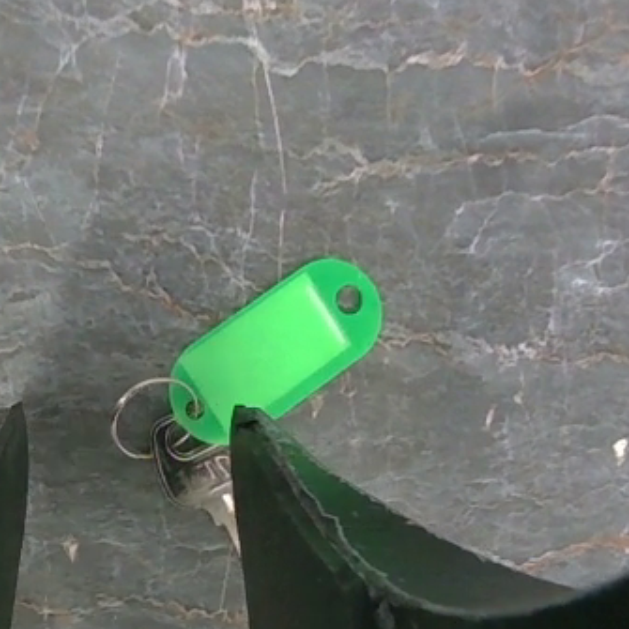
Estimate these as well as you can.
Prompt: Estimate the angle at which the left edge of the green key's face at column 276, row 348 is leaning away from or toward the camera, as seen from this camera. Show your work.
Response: Normal (right, down, forward): (0.32, -0.04, -0.95)
Result: Toward the camera by 16°.

